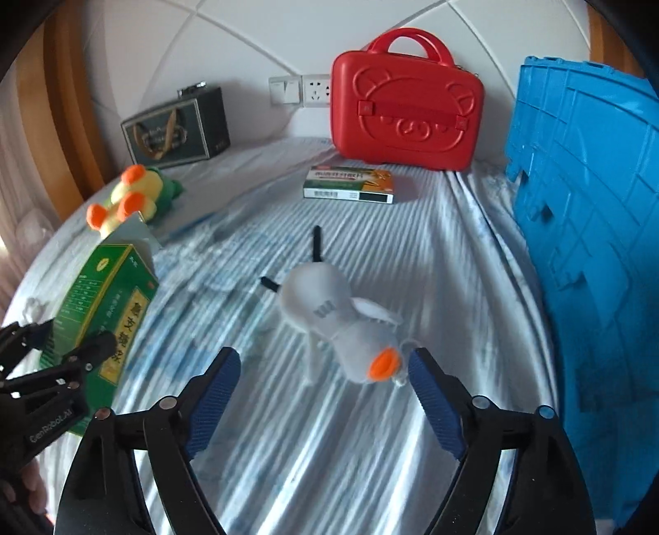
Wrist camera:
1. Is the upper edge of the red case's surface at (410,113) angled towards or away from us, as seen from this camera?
Towards
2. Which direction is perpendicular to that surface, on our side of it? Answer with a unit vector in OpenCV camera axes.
[-0.06, 0.71, -0.70]
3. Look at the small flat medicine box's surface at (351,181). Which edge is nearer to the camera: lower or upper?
Lower
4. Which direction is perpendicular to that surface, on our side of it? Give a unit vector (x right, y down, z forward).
[-0.01, -0.66, -0.75]
